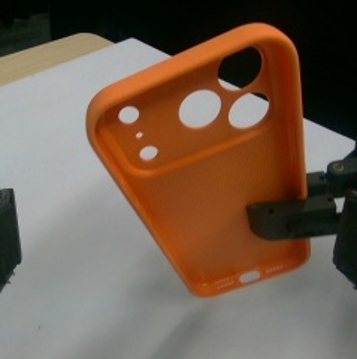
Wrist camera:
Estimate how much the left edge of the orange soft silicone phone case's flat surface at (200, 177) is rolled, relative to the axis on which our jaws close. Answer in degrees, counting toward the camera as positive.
7
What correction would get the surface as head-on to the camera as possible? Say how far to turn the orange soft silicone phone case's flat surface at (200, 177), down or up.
turn it 41° up
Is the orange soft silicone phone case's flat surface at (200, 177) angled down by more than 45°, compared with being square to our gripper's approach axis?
no
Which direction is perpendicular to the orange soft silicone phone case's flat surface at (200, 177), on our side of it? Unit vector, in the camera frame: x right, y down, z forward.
x=0.19, y=0.64, z=-0.75
